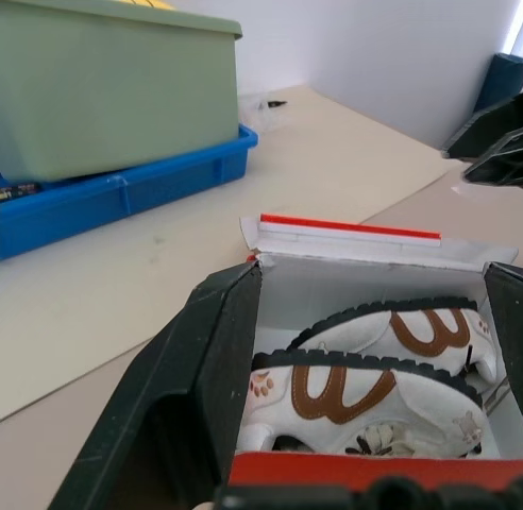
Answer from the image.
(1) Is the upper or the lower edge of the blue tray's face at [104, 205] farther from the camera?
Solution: Lower
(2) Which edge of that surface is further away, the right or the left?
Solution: Right
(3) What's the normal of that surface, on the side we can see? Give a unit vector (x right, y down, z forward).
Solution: [0.63, 0.63, -0.45]
